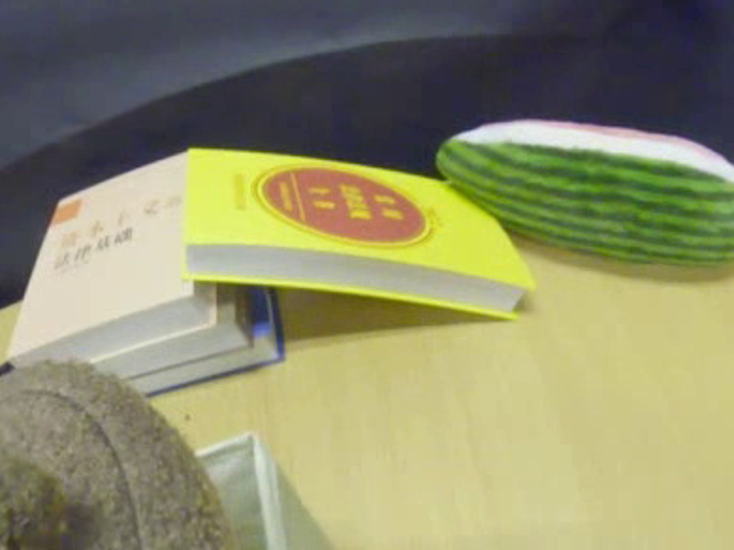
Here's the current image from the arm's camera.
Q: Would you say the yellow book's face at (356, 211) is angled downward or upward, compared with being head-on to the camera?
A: up
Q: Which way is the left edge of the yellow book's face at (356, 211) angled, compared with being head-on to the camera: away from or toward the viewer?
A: toward
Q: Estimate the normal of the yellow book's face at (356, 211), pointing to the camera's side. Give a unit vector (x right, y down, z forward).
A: [0.28, -0.77, -0.58]
